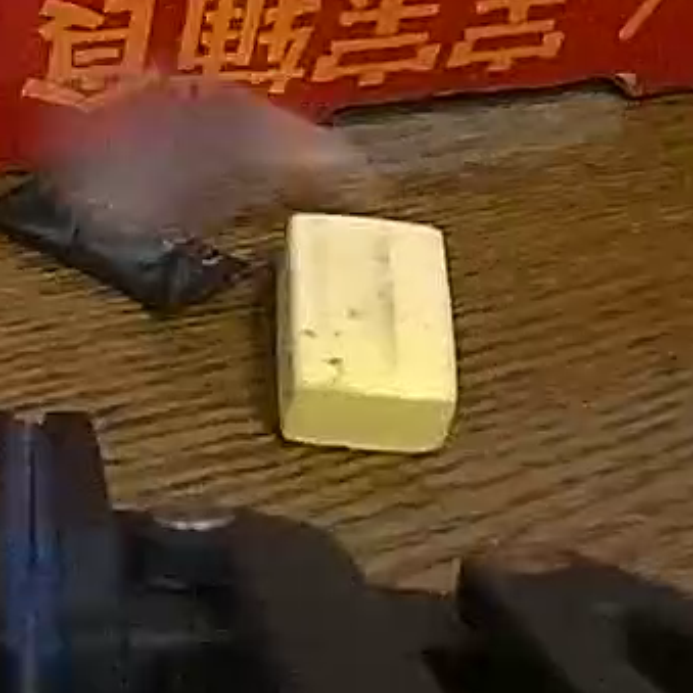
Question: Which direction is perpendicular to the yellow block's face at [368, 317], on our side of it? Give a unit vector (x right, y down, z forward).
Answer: [0.20, -0.66, -0.73]

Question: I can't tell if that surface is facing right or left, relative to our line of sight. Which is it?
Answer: right

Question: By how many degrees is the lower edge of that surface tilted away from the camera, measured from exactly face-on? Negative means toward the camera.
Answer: -43

